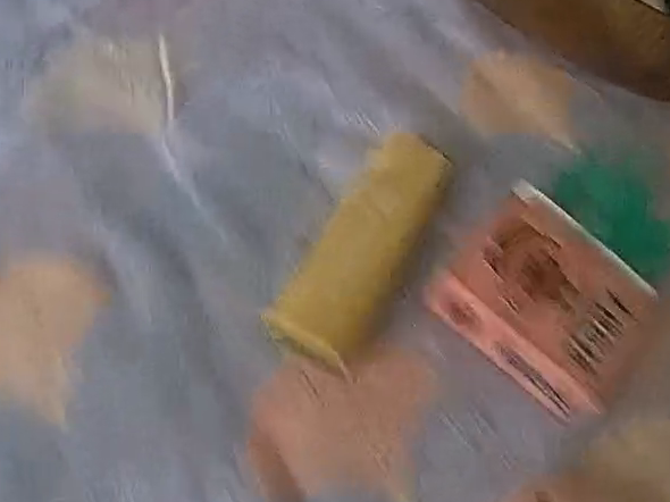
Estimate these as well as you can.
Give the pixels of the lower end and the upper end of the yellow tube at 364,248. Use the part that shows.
301,356 and 427,140

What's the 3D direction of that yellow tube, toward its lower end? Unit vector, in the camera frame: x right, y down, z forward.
(-0.45, 0.74, -0.50)

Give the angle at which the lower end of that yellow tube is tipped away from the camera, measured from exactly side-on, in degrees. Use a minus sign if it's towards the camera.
-33

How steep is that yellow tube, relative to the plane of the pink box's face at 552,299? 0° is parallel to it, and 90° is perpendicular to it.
1 degree.

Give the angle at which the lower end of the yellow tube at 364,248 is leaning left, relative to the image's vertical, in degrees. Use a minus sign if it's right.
30

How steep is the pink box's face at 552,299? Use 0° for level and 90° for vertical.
1 degree.

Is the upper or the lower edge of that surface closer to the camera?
Lower.

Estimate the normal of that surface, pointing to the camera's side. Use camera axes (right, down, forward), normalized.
(0.17, -0.50, -0.85)

